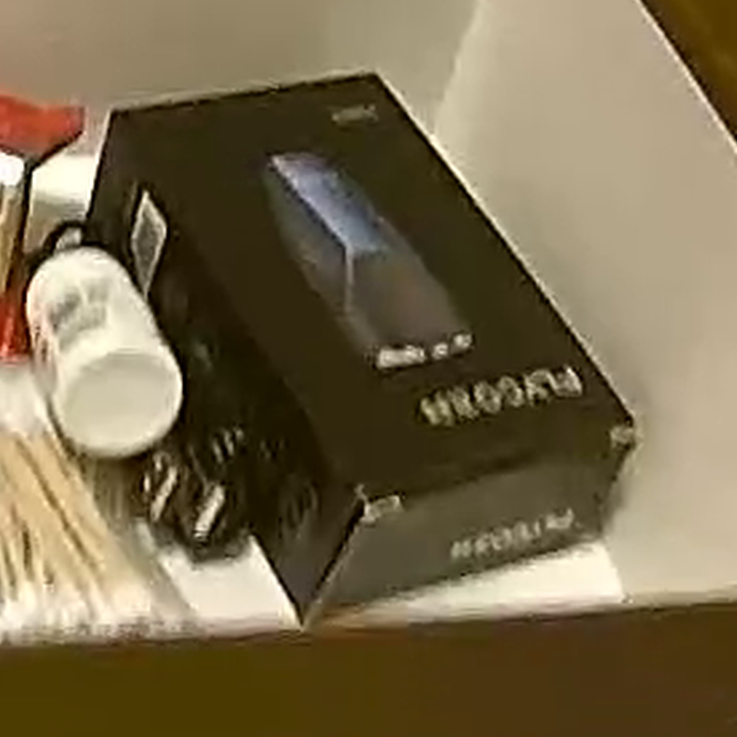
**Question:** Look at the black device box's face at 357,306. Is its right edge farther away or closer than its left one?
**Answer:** Farther away

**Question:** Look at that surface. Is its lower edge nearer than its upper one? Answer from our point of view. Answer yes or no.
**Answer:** Yes

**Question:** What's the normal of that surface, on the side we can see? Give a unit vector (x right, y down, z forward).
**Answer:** (0.27, -0.69, -0.68)

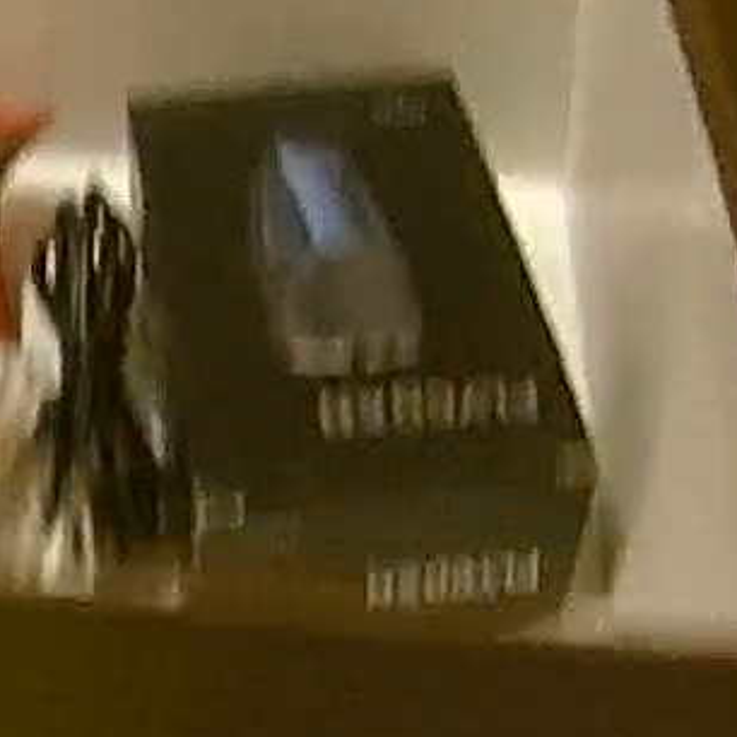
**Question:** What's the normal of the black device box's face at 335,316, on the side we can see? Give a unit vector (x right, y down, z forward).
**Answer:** (0.06, -0.72, -0.69)

